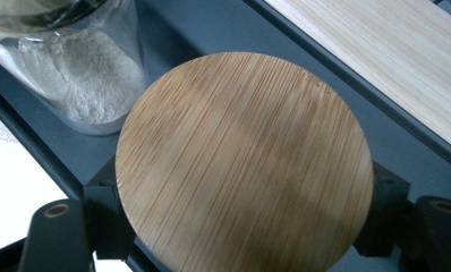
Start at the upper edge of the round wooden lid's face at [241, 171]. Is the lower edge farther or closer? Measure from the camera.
closer

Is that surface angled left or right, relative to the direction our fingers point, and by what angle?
2° left

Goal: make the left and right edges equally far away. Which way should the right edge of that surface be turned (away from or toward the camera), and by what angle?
turn it 6° toward the camera

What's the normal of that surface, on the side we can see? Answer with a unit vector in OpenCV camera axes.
[0.04, -0.34, -0.94]

